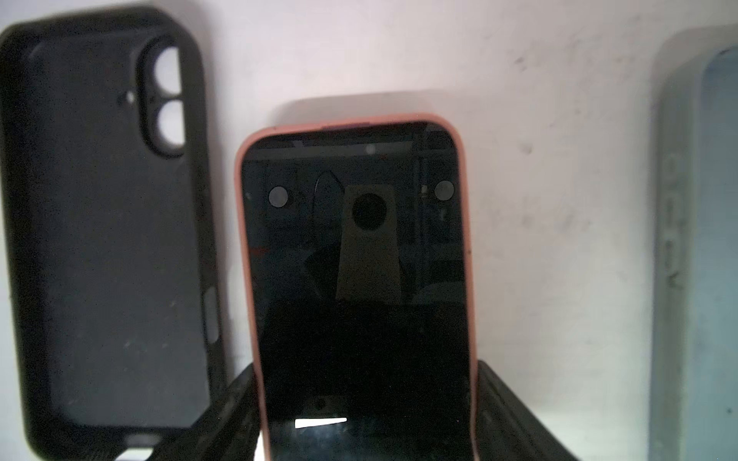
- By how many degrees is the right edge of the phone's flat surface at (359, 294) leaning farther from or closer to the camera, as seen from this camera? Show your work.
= Normal (right, down, forward): [-0.02, 0.10, -0.99]
Result: 3° closer to the camera
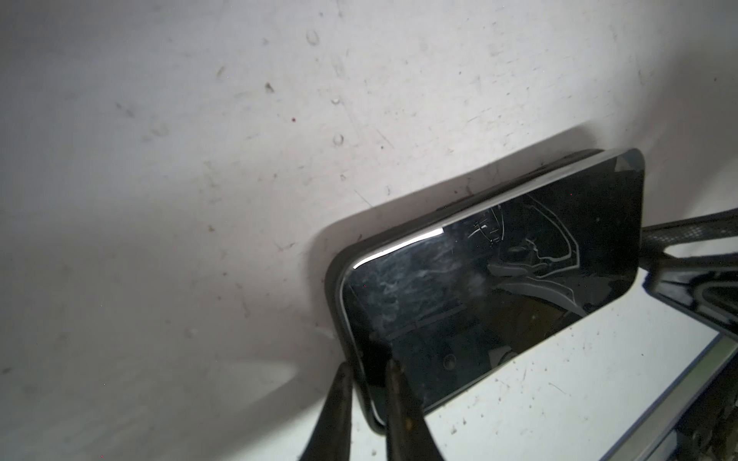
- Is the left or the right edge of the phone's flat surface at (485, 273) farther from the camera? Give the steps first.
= Normal (right, down, forward): [0.32, 0.21, -0.92]
Result: The right edge
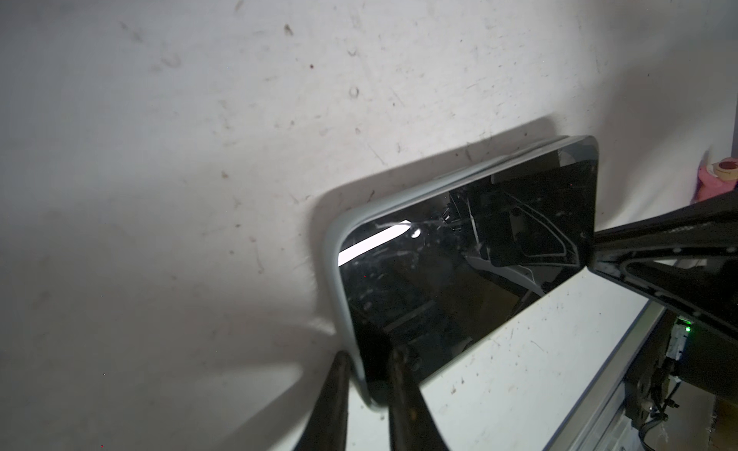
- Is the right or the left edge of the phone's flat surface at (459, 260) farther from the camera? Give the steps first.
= Normal (right, down, forward): [0.43, 0.19, -0.88]
Result: The right edge
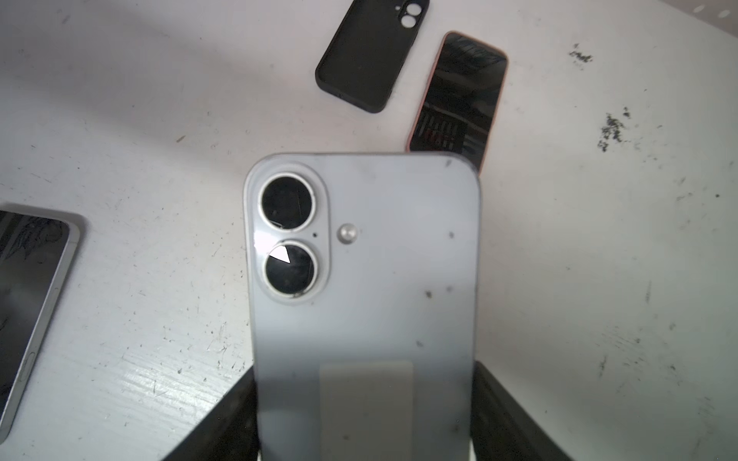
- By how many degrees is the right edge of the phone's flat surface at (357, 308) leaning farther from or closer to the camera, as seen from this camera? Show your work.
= Normal (right, down, forward): [0.09, 0.12, -0.99]
Result: 3° farther from the camera
